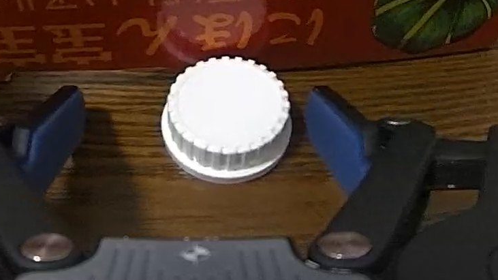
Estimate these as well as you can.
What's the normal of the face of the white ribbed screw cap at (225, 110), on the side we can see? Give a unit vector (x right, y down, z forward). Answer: x=0.07, y=-0.46, z=-0.88
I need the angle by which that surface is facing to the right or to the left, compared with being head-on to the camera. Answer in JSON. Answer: {"direction": "right", "degrees": 2}
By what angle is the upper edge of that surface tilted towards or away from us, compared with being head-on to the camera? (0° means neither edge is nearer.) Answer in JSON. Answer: {"direction": "away", "degrees": 31}
